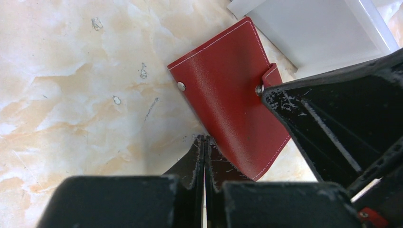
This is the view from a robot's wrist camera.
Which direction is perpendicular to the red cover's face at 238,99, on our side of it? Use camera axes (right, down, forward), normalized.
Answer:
[0.37, 0.04, -0.93]
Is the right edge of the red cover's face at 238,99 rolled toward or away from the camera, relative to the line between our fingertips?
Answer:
away
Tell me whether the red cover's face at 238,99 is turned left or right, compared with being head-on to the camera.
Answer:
right
